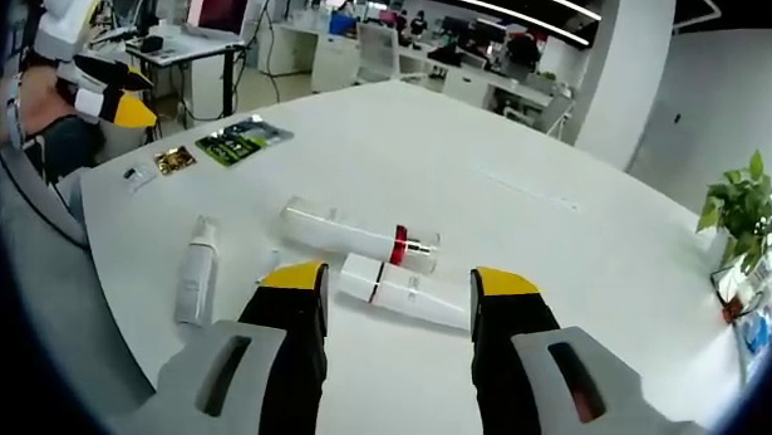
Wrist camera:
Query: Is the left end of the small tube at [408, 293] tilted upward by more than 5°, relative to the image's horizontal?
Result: yep
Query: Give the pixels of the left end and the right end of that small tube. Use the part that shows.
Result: [341, 269] and [476, 311]
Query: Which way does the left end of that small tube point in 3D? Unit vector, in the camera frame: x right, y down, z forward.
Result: [-0.93, -0.36, -0.01]
